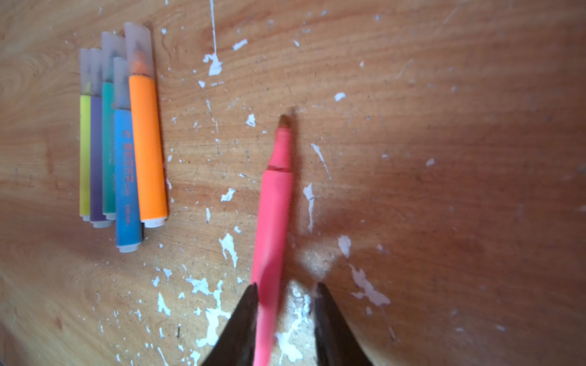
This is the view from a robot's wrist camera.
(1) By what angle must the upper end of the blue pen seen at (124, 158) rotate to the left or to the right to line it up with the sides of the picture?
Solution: Turn it 3° right
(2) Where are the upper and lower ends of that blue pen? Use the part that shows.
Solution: (119, 57) and (128, 252)
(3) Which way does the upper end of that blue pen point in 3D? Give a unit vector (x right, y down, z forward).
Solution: (-0.04, -1.00, -0.03)
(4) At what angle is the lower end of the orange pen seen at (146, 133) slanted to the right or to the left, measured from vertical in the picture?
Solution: 5° right
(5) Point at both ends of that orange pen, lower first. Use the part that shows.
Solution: (155, 227) and (137, 24)
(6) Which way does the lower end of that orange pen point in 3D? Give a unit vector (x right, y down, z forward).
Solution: (0.13, 0.99, -0.02)
